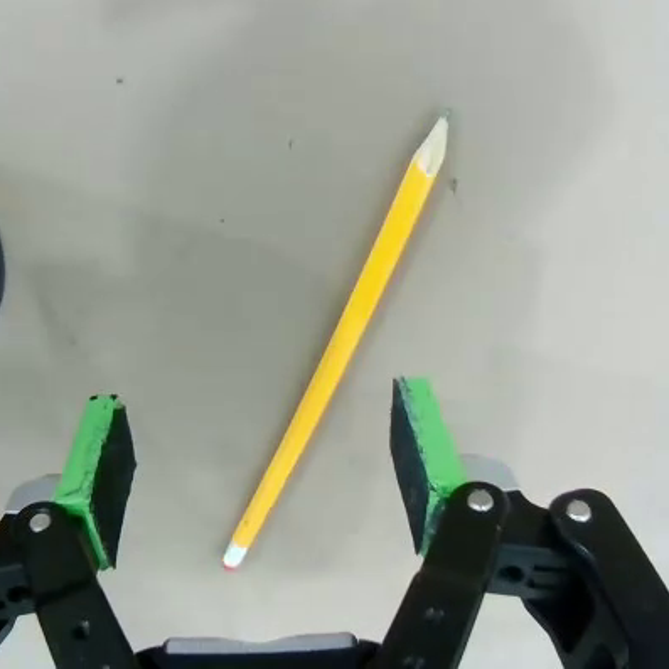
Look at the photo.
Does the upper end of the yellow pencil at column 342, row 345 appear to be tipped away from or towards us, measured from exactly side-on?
Towards
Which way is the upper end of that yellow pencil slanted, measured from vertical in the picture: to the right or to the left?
Right
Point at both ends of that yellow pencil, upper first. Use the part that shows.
column 446, row 116 and column 226, row 568
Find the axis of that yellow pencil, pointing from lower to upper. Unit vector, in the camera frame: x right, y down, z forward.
x=0.38, y=-0.80, z=-0.48
